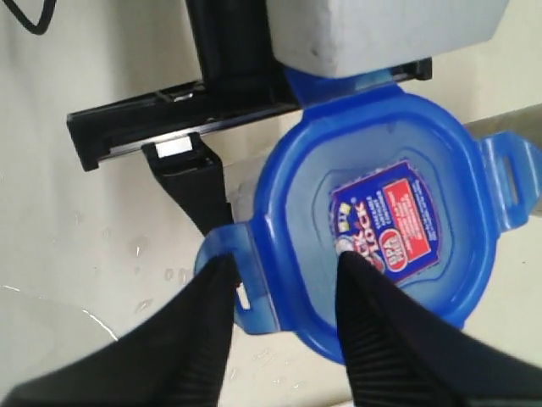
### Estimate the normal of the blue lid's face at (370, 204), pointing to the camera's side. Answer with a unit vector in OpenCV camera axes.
(0.42, 0.05, -0.90)

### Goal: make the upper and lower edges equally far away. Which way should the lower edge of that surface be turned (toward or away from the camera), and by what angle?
turn it 4 degrees toward the camera

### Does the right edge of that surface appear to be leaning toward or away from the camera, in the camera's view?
away

